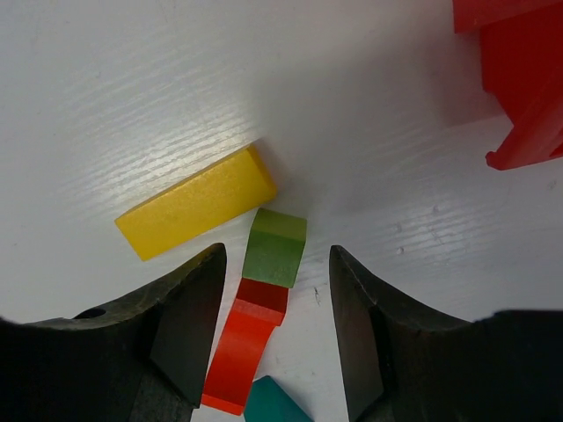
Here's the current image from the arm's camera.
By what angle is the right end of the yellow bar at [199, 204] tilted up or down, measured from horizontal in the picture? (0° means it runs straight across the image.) 29 degrees up
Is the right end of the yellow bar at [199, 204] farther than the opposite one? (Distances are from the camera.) no
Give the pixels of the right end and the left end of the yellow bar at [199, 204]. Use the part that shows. [265, 167] and [128, 243]
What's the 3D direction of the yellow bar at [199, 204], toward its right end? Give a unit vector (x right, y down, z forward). x=0.87, y=-0.44, z=-0.24
